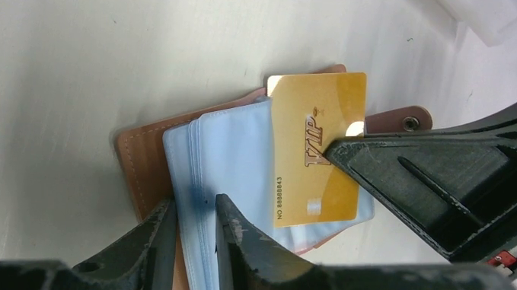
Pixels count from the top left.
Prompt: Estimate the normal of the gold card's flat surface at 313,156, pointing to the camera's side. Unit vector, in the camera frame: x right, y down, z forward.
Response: [0.42, 0.08, -0.91]

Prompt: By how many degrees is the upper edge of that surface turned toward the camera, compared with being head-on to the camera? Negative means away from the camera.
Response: 8

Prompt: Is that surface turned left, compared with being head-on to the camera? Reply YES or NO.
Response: NO

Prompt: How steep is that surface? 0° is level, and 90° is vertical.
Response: 18°.

